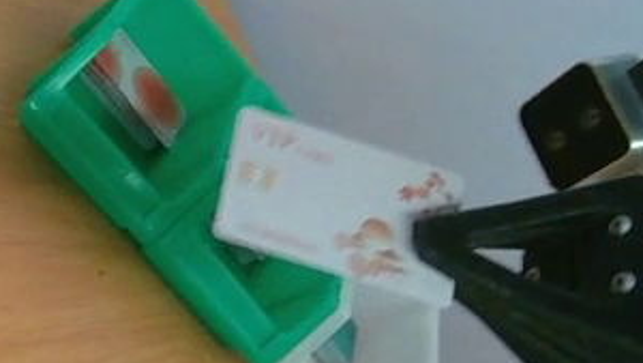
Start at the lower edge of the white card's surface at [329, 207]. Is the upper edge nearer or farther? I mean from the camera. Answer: Farther.
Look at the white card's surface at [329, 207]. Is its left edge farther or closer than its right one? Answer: Closer.
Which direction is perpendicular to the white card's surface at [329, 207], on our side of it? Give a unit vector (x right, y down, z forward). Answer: (0.38, -0.44, -0.82)
